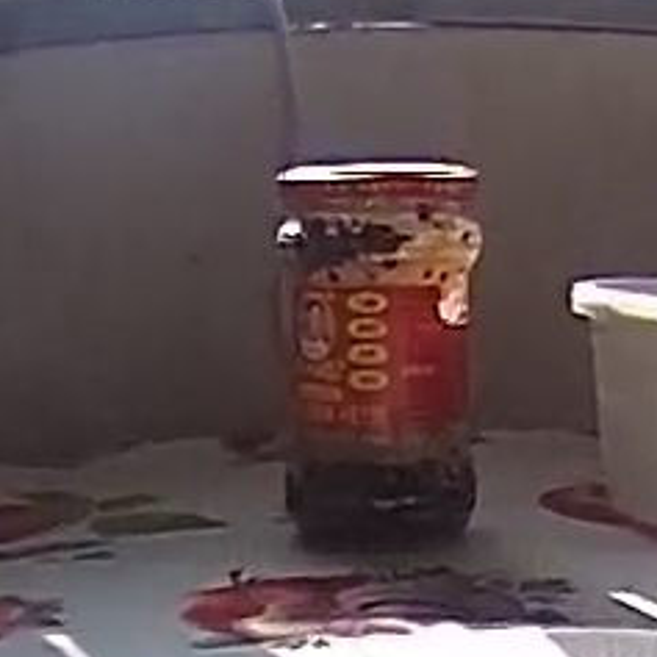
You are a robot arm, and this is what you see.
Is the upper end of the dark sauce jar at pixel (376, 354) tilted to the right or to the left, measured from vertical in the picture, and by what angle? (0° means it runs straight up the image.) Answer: 0°
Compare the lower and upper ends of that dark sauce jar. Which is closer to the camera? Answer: Upper
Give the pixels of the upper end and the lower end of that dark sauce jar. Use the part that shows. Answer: (377, 161) and (376, 550)
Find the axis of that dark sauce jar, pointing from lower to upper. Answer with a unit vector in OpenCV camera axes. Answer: [-0.01, -0.99, -0.14]
